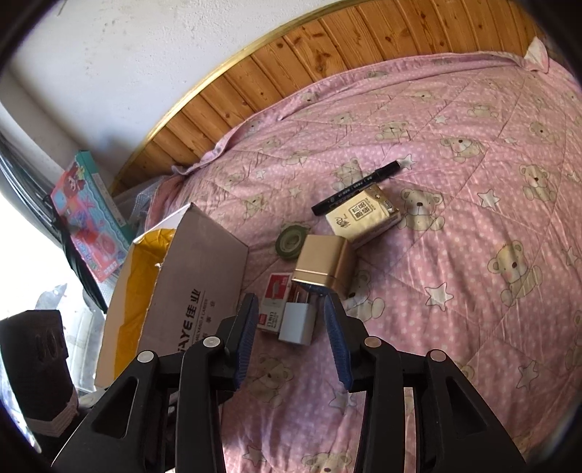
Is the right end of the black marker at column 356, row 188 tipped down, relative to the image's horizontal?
Nope.
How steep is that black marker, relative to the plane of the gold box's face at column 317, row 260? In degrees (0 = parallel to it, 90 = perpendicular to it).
1°.
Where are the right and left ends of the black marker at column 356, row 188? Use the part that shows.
column 398, row 164 and column 313, row 213
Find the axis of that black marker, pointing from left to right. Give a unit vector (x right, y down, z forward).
x=0.83, y=-0.48, z=-0.30
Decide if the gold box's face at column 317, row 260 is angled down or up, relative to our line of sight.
Up.
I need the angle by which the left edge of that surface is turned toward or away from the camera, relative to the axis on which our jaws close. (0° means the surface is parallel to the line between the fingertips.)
Away by 32°.
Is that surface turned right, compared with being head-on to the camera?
Nope.
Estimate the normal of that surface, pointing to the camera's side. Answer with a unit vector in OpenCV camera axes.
x=-0.53, y=-0.51, z=-0.68
